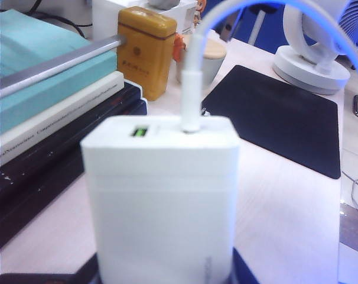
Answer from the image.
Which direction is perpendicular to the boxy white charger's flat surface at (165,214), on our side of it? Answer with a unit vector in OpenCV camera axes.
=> (-0.02, 0.27, -0.96)
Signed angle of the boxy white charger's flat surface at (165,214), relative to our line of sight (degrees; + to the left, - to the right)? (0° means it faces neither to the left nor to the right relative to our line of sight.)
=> 4
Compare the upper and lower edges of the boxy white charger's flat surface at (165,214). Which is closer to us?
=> Upper
